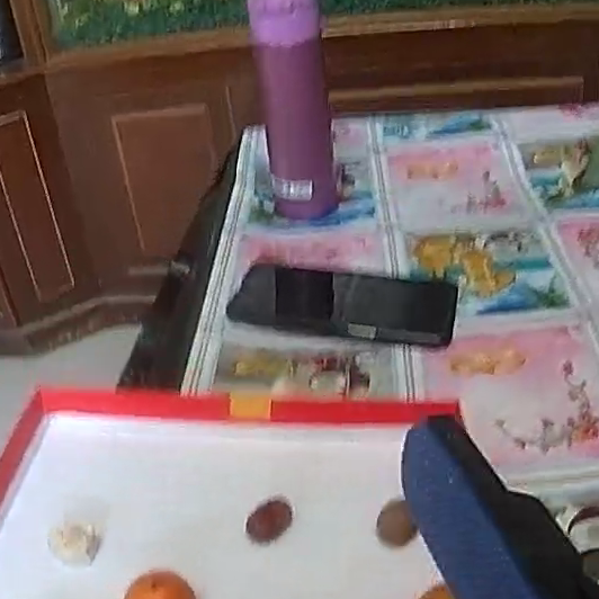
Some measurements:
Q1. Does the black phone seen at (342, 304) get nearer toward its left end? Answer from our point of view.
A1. No

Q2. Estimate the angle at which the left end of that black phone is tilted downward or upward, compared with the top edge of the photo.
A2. 7° up

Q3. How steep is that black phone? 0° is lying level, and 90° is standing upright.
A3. 1°

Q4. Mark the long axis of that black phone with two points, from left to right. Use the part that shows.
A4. (229, 290) and (455, 316)

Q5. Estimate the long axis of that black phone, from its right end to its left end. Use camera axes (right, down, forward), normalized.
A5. (-0.97, -0.12, 0.22)

